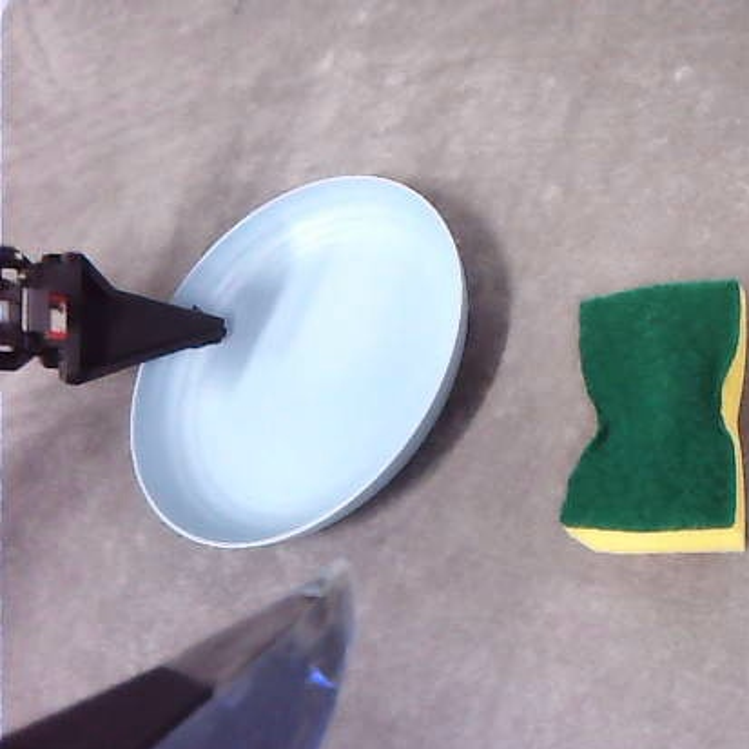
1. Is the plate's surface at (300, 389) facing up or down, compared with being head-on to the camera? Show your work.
Normal (right, down, forward): [-0.59, -0.40, -0.70]
Result: Up
